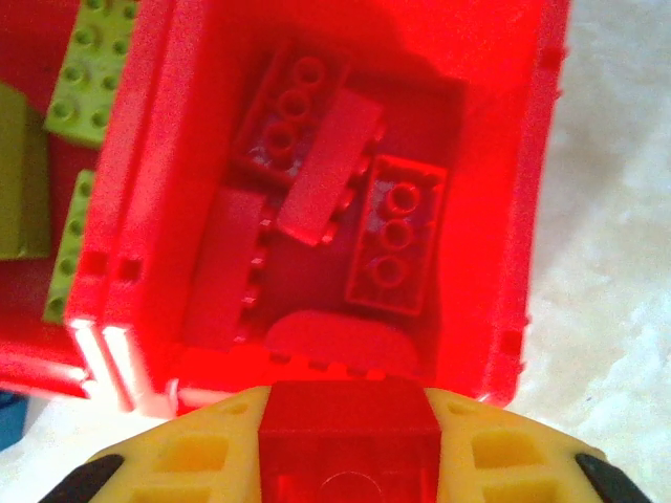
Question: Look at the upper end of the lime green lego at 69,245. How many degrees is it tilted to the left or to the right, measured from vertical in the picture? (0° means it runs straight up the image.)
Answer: 14 degrees right

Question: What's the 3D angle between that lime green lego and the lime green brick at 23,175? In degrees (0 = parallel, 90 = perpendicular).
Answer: 14 degrees

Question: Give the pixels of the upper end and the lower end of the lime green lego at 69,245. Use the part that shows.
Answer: 88,171 and 51,323

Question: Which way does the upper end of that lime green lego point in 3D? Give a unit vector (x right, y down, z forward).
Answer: (0.20, -0.98, 0.06)

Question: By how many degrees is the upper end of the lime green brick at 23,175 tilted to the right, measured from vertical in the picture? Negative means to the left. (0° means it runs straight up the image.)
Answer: -3

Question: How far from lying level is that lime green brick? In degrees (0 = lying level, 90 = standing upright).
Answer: 12 degrees

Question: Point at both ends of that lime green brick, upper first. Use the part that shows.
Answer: 18,86 and 26,258

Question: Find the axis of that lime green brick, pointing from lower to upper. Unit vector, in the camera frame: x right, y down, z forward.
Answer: (0.06, -0.99, -0.14)

